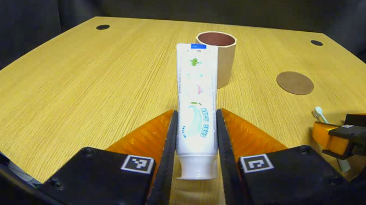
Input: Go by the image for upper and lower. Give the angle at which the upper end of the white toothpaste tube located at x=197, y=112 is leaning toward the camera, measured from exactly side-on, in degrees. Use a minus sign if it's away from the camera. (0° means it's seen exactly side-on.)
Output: -6
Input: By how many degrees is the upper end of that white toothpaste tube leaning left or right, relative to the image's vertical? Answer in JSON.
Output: {"direction": "right", "degrees": 1}
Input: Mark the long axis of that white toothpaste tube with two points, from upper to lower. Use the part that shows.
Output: x=198, y=44 and x=196, y=179
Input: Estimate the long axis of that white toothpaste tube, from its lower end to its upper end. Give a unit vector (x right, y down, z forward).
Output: (0.04, -0.99, 0.15)
